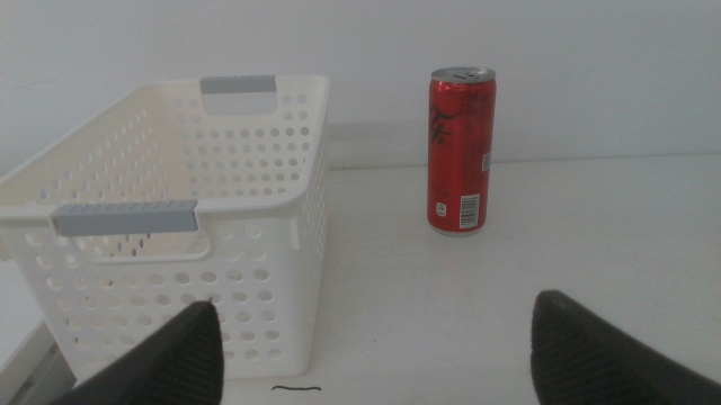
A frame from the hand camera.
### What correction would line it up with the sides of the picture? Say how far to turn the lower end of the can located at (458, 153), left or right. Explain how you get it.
Ends: lower (457, 235); upper (459, 67)
Result: 0 deg.

